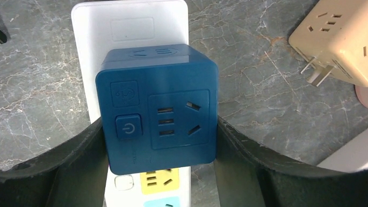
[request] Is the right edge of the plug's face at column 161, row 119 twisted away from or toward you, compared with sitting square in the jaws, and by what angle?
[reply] 8° away.
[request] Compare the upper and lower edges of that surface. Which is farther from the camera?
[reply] Lower.
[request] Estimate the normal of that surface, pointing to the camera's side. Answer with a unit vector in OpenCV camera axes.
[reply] [0.21, 0.36, -0.91]
